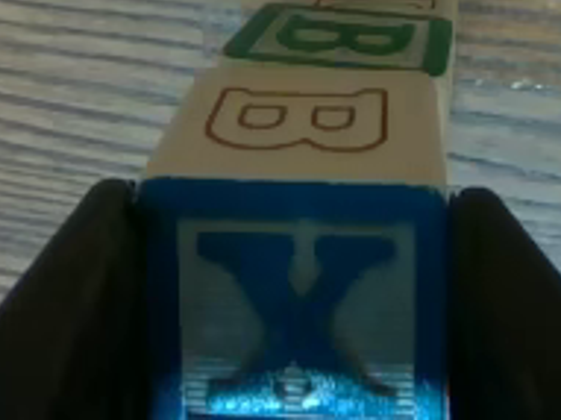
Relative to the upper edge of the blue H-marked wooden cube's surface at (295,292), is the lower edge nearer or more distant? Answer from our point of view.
more distant
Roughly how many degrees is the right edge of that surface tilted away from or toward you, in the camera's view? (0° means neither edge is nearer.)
7° toward me
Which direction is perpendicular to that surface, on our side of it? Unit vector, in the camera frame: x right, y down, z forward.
[-0.13, 0.29, -0.95]
